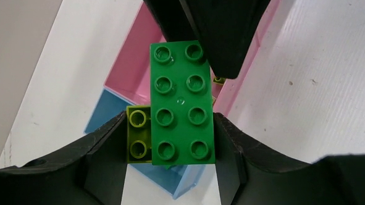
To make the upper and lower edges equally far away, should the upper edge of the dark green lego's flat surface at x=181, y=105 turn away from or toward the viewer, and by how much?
turn it 7 deg toward the viewer
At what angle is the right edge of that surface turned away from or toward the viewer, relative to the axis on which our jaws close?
5 deg toward the viewer
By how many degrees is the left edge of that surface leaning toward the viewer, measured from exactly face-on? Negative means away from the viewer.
-5
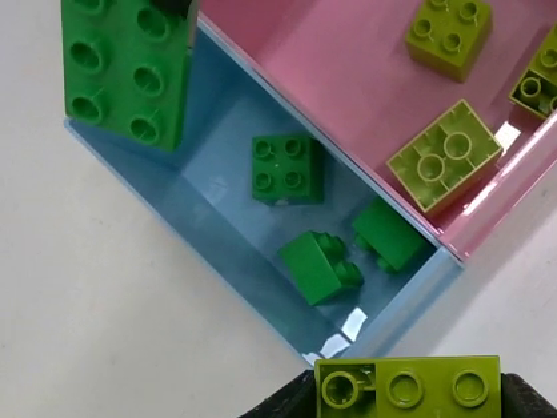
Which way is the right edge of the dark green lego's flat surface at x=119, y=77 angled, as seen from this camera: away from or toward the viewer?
toward the viewer
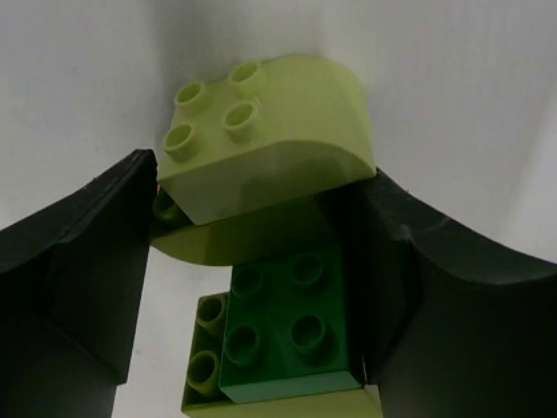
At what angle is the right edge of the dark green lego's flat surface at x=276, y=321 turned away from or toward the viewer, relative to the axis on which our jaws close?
25 deg toward the viewer
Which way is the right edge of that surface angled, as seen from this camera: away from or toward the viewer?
toward the viewer
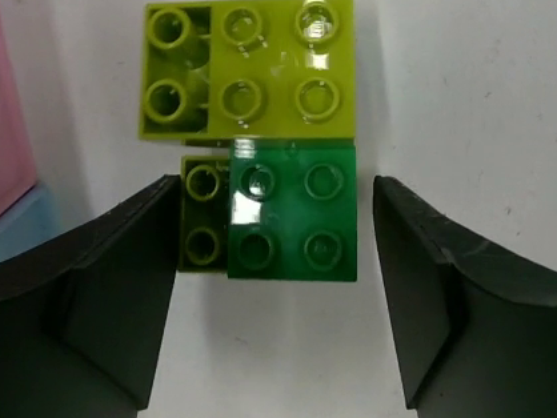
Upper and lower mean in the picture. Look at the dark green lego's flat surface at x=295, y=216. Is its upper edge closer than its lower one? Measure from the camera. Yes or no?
yes
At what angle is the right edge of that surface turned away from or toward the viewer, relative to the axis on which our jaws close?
3 deg toward the viewer
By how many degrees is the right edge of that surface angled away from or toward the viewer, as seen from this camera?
3 deg toward the viewer
